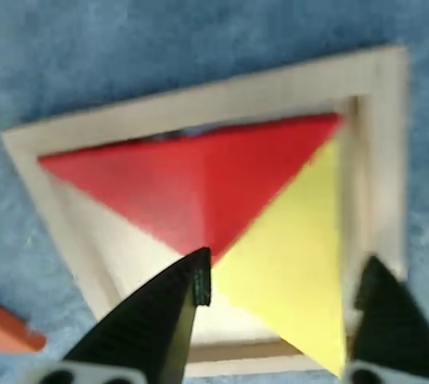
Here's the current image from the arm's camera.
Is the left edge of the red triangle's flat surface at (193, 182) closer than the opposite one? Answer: no
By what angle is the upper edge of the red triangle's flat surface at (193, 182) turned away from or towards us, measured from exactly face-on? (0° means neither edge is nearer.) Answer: 27 degrees towards us
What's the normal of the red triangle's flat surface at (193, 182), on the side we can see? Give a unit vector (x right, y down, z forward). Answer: [-0.17, 0.47, -0.87]
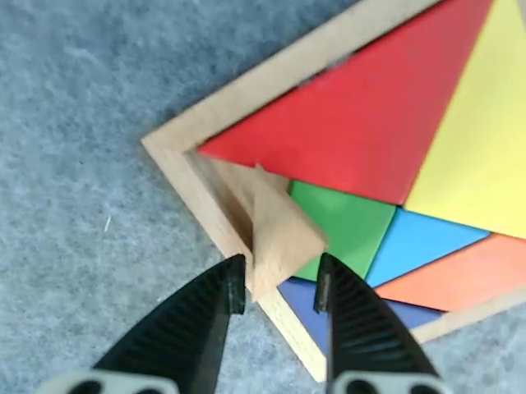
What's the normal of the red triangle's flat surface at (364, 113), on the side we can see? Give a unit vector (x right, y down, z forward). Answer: [-0.04, 0.38, -0.92]
